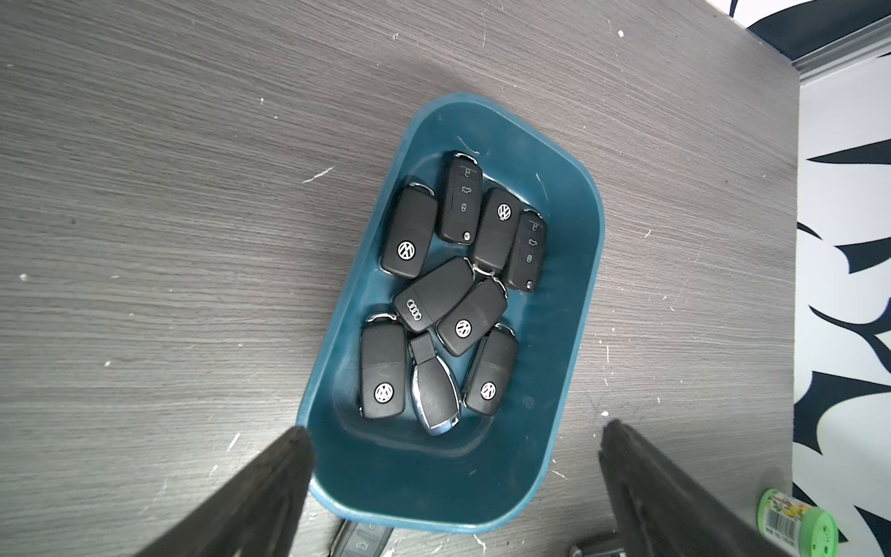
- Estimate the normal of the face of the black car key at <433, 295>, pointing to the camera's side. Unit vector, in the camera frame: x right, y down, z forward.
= (0.37, -0.08, -0.93)
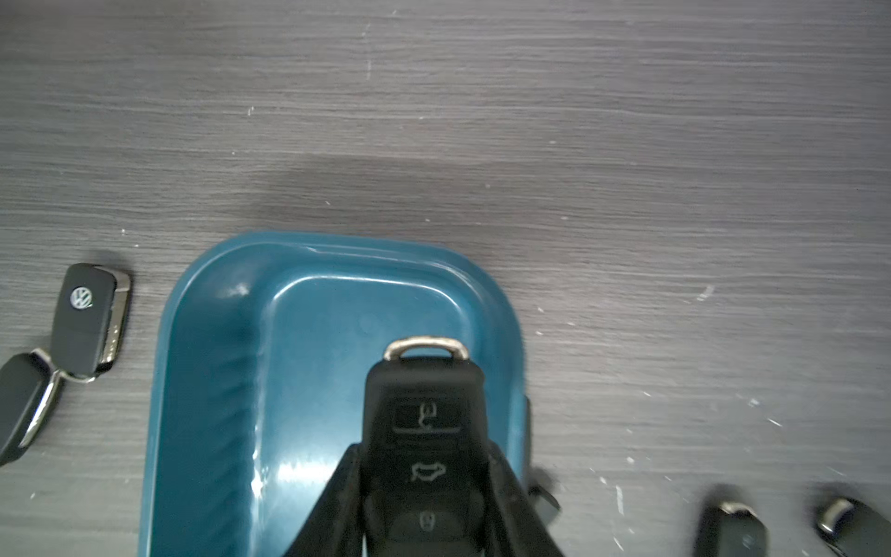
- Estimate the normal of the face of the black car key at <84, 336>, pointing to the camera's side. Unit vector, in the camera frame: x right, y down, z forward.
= (-0.01, 0.05, -1.00)
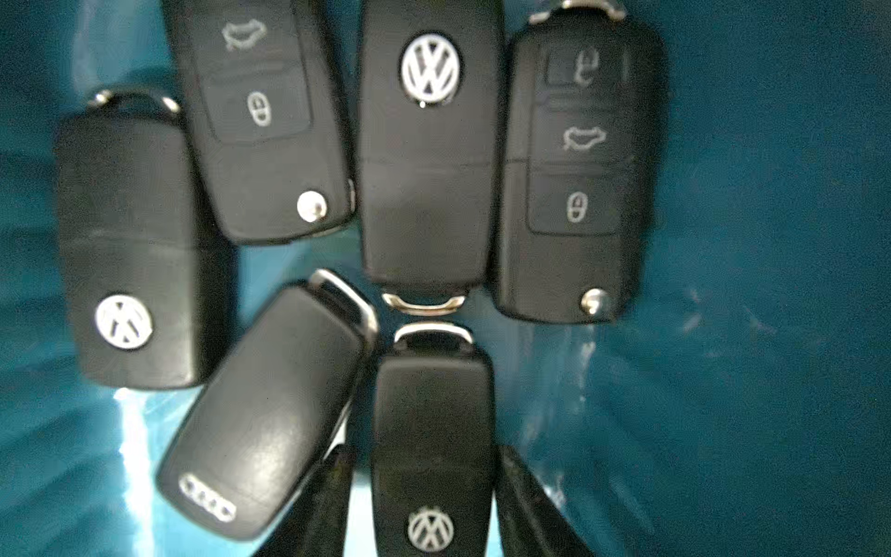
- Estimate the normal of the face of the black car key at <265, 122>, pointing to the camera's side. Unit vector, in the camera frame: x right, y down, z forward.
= (0.05, 0.19, -0.98)
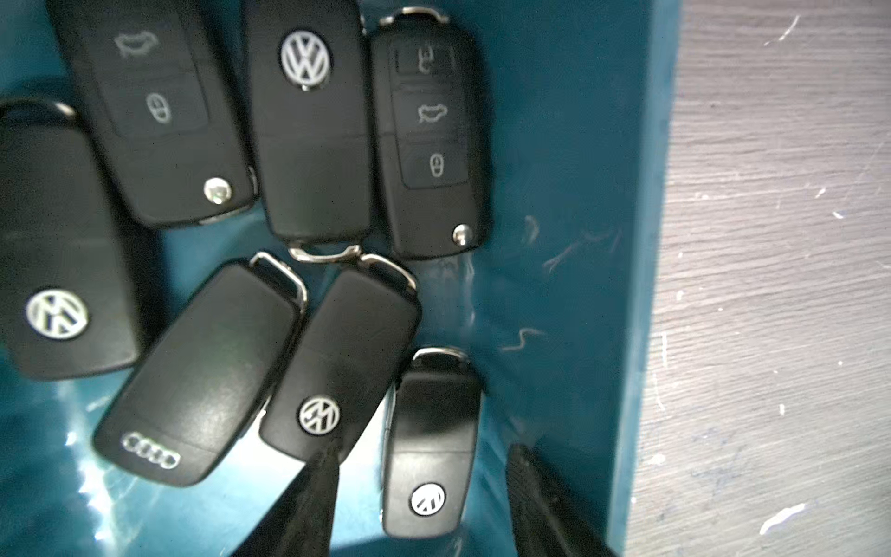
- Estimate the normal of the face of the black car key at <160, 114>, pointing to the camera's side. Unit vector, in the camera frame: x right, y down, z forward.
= (0.24, 0.21, -0.95)
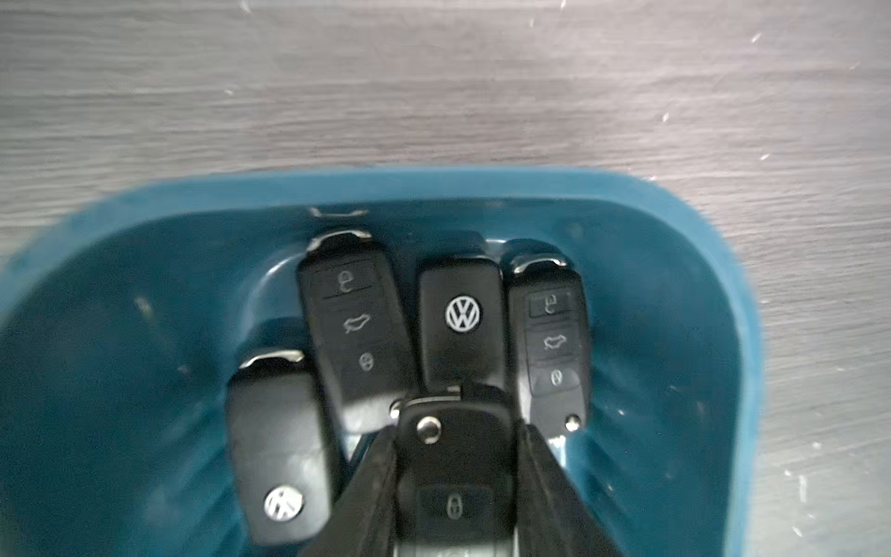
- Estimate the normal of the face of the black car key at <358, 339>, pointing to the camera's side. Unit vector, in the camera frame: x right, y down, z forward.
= (0.11, 0.12, -0.99)
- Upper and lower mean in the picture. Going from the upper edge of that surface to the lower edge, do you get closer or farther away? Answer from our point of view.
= farther away
